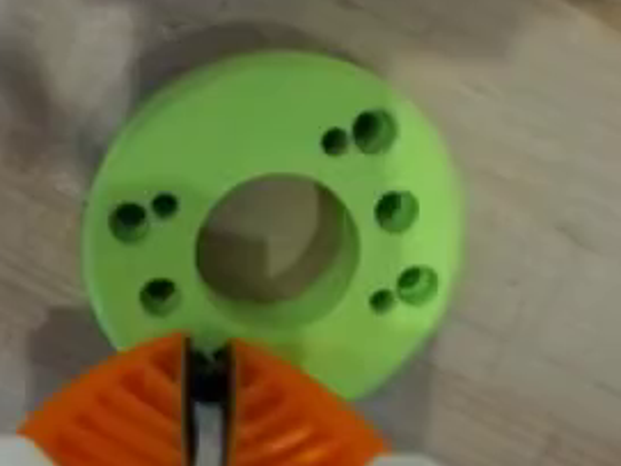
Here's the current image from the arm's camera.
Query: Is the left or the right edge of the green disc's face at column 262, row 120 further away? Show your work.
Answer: Normal (right, down, forward): x=0.21, y=0.20, z=-0.96
Result: the right edge
